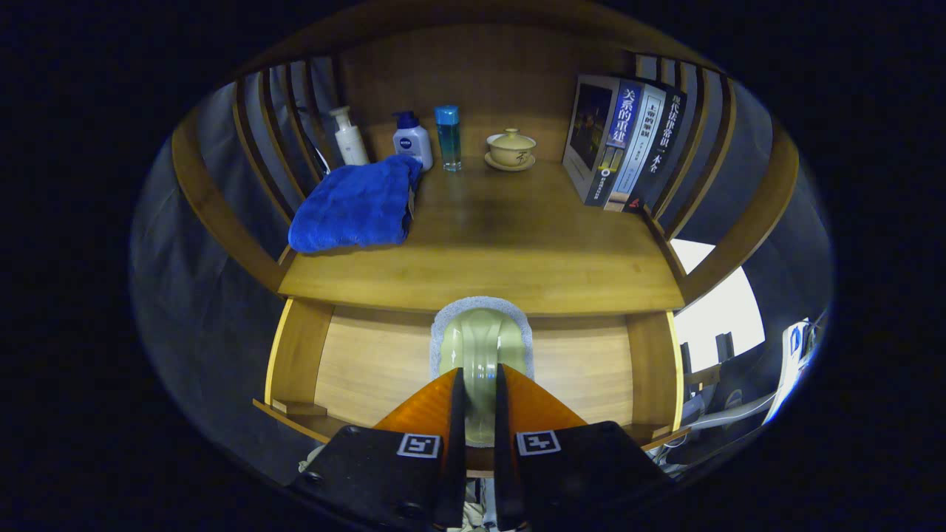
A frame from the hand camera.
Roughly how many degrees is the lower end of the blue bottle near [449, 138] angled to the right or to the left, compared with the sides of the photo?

To the right by 7 degrees

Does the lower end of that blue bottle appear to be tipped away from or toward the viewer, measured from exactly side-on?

Away from the viewer

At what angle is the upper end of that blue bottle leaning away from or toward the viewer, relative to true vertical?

Toward the viewer by 6 degrees

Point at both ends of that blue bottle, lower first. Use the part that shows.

[453, 172] and [445, 105]

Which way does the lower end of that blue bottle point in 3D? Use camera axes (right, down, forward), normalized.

[0.05, 0.50, 0.86]

